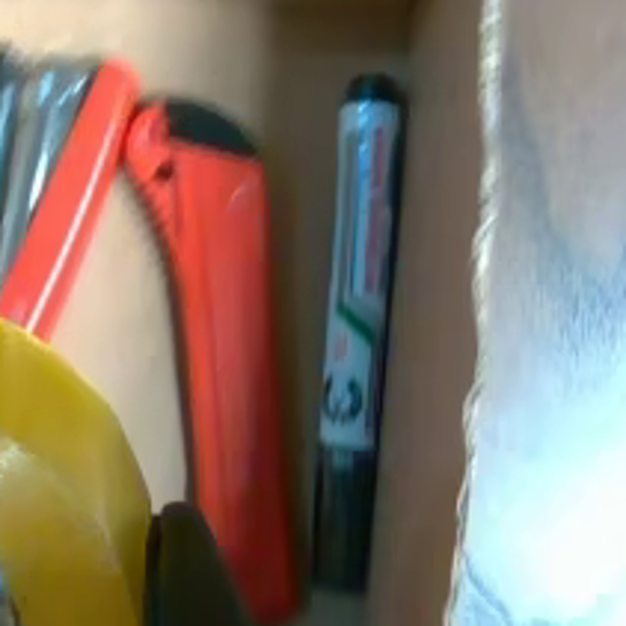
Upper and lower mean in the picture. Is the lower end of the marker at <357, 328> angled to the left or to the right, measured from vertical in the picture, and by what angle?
to the left by 4°
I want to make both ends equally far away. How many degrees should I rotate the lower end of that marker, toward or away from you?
turn it toward me by 3°
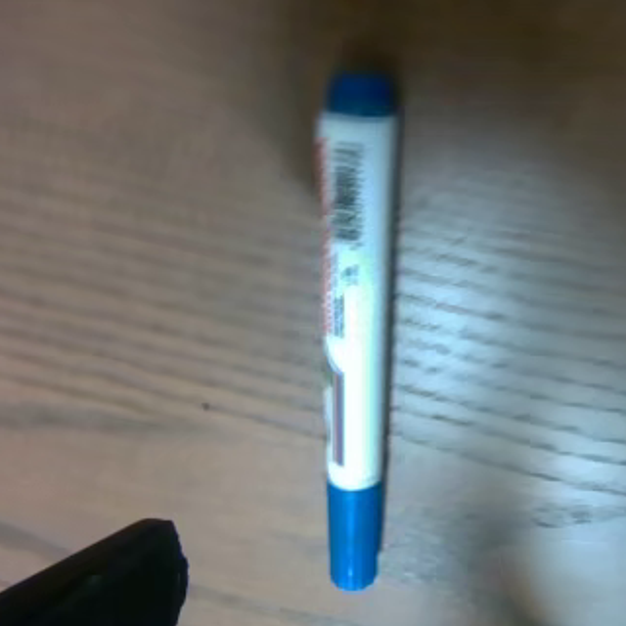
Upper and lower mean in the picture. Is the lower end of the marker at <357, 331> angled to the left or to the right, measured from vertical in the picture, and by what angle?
0°
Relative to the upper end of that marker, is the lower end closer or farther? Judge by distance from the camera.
farther
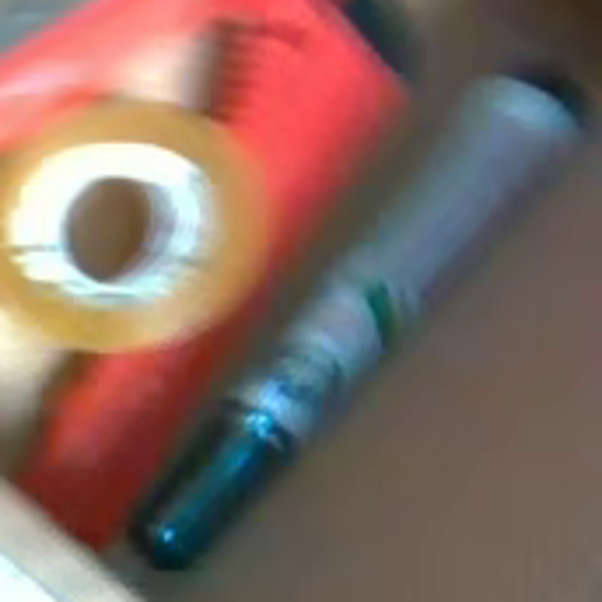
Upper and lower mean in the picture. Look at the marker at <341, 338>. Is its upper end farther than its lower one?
yes
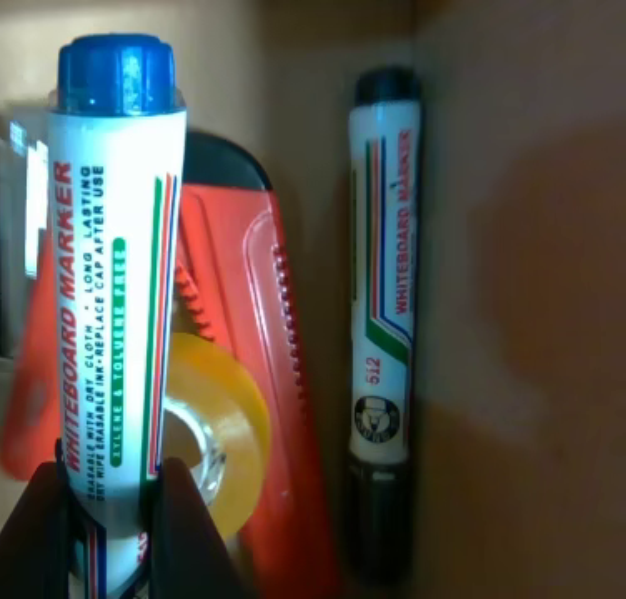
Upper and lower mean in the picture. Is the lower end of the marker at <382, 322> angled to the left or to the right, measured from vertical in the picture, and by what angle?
to the left by 1°
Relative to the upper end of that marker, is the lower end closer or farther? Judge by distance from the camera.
farther
